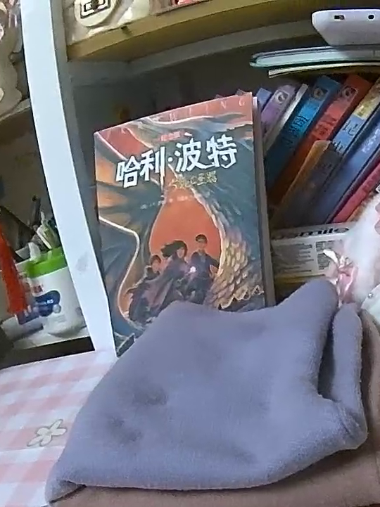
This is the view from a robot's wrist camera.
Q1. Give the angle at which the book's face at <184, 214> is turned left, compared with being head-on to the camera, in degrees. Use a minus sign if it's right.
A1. 33

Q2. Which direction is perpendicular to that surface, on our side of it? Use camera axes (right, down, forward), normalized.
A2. (-0.53, 0.08, -0.85)

